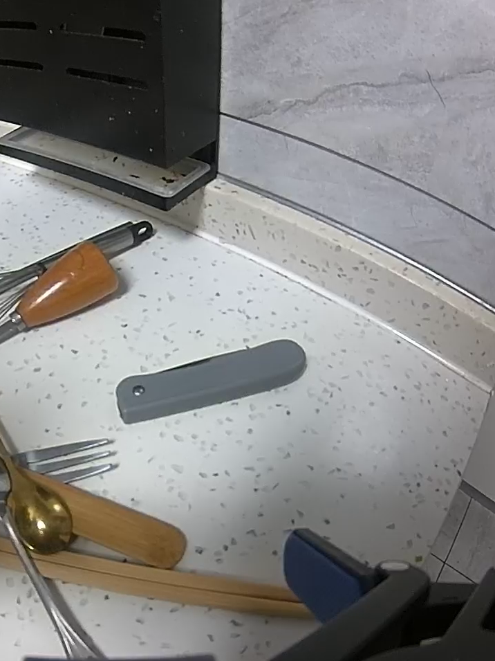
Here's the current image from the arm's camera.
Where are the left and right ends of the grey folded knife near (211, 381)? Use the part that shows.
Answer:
(116, 406) and (306, 356)
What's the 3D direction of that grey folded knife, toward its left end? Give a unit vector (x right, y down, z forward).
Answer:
x=-0.91, y=0.22, z=-0.35
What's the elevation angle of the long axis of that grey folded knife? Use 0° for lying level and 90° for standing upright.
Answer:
1°.
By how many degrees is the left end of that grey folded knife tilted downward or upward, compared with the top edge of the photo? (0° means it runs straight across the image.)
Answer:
Down by 15°.
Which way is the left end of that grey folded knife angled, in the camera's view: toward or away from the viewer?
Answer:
Toward.
